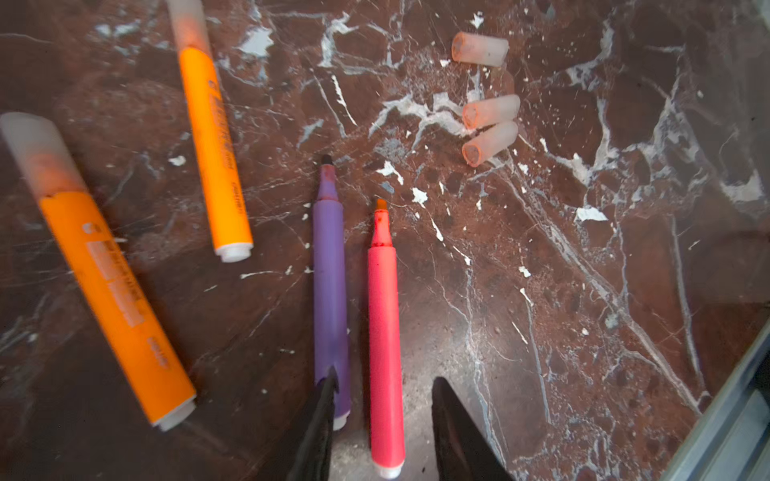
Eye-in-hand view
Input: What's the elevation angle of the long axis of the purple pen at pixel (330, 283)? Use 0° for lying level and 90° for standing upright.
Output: 0 deg
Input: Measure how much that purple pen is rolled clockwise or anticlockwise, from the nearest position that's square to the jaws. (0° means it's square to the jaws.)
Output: 4 deg anticlockwise
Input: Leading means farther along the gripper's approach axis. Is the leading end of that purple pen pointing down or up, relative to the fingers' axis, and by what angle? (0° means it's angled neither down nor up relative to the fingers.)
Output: 53 deg up
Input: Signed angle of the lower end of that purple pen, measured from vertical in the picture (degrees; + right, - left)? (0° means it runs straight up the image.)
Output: 2
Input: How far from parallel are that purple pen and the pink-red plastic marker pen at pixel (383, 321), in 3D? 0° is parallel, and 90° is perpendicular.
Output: 1 deg
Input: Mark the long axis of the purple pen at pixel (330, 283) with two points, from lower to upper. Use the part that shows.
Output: (335, 430) and (326, 154)
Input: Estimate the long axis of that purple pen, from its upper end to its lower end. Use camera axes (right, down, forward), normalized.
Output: [0.07, 0.98, -0.17]
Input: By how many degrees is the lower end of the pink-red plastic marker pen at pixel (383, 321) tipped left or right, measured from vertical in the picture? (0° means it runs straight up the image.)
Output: 2 deg right
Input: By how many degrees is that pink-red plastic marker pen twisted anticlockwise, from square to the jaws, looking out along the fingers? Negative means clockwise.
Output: 3
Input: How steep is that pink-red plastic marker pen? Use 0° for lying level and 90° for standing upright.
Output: 1 deg
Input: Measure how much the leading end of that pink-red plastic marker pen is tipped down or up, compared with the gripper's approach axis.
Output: 53 deg up
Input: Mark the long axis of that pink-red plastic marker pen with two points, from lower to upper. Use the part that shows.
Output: (390, 478) and (378, 199)
